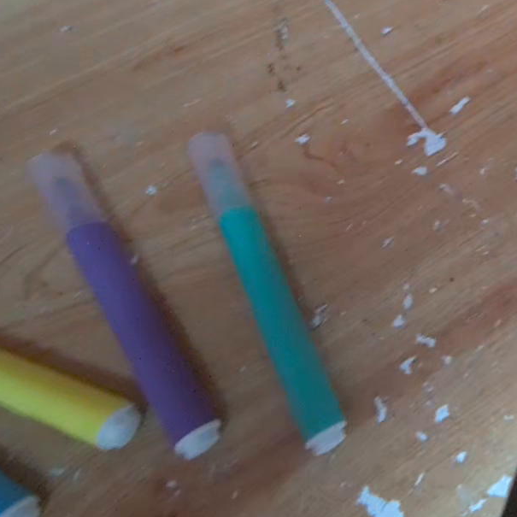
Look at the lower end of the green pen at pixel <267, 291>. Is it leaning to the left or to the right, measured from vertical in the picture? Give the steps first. Ends: lower <333, 448>; upper <202, 132>
Result: to the right
